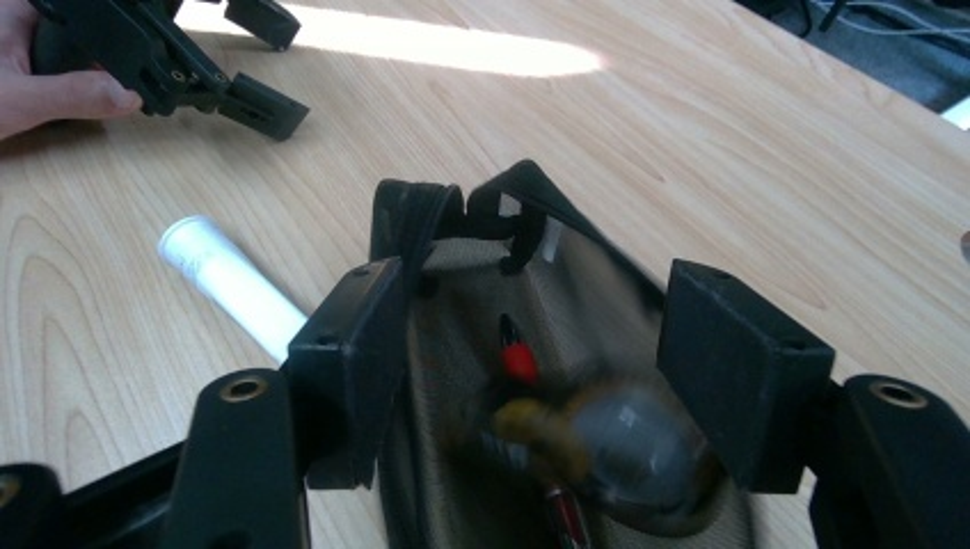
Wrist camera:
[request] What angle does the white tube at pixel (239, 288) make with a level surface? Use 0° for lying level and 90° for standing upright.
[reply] 3°
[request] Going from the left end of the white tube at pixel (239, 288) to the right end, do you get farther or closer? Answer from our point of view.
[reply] closer
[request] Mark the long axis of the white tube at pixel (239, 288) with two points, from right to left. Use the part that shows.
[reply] (300, 346) and (172, 225)
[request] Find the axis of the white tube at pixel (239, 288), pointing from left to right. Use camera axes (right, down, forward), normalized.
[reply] x=0.77, y=0.57, z=-0.29
